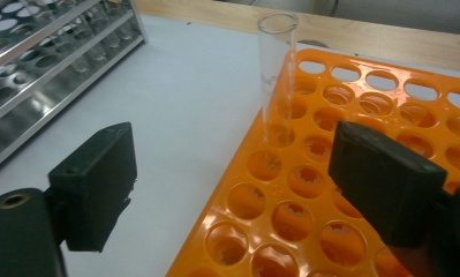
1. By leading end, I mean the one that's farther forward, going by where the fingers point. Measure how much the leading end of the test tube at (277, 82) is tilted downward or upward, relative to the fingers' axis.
54 degrees down.
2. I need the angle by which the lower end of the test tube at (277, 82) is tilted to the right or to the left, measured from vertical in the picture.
1 degree left.
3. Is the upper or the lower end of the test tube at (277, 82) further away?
Lower.
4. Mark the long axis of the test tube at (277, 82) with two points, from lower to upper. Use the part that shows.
(276, 145) and (278, 11)
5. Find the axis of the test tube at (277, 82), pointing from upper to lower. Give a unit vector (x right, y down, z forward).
x=0.14, y=0.59, z=0.80
